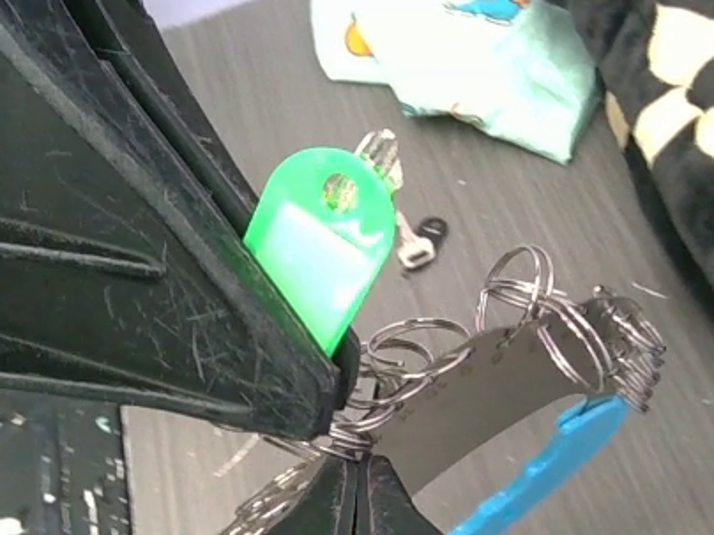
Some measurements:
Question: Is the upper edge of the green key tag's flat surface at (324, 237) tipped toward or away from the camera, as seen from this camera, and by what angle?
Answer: 9° toward the camera

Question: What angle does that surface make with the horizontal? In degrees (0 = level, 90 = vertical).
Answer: 44°

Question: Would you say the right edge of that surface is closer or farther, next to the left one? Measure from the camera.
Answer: closer

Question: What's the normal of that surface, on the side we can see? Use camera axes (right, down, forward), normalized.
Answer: x=-0.32, y=0.19, z=-0.93

